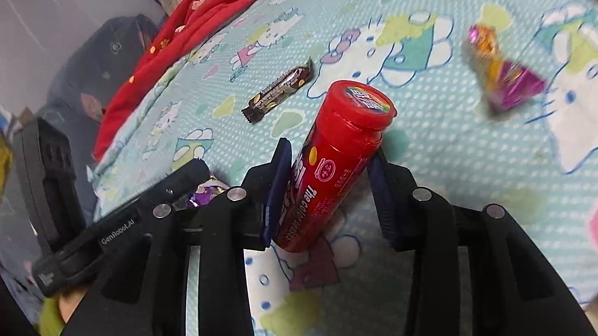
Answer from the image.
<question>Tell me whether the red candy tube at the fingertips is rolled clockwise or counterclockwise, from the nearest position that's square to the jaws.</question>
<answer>clockwise</answer>
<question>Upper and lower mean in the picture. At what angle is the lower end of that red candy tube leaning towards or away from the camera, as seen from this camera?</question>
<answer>39 deg away</answer>
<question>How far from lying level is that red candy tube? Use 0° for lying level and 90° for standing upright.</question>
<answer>32 deg</answer>
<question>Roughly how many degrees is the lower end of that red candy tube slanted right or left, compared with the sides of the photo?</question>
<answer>28 deg left</answer>
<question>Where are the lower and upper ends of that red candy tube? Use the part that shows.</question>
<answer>[283, 251] and [371, 87]</answer>
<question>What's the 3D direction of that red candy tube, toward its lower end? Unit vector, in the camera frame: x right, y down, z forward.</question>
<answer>(-0.33, 0.74, 0.59)</answer>
